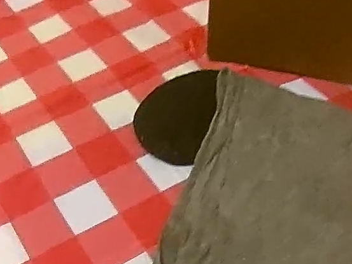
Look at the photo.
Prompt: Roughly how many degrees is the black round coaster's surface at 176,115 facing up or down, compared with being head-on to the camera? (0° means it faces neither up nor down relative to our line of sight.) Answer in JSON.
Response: {"direction": "up", "degrees": 41}

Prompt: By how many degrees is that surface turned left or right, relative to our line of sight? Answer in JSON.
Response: {"direction": "left", "degrees": 5}

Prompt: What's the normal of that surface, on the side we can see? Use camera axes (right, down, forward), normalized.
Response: [-0.07, -0.62, -0.78]

